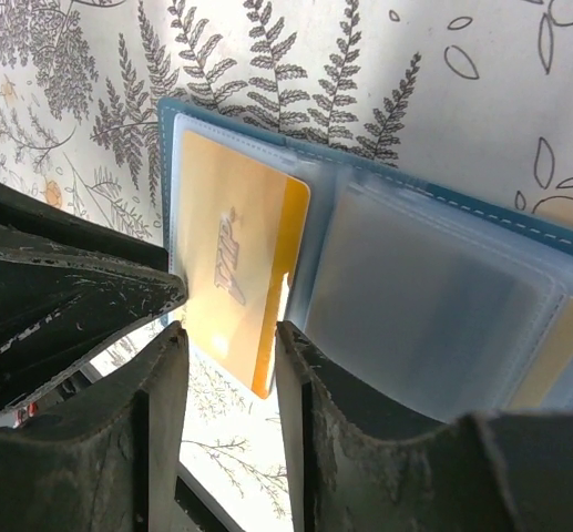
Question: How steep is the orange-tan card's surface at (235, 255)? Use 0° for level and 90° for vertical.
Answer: 2 degrees

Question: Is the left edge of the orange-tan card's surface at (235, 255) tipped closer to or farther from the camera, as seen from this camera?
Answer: Farther

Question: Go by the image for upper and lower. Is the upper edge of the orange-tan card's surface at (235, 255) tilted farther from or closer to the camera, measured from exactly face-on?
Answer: Closer

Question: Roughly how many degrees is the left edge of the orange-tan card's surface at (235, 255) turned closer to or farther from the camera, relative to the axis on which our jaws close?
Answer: 42 degrees farther

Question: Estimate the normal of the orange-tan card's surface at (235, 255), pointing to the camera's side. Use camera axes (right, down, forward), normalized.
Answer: [-0.60, 0.30, -0.74]

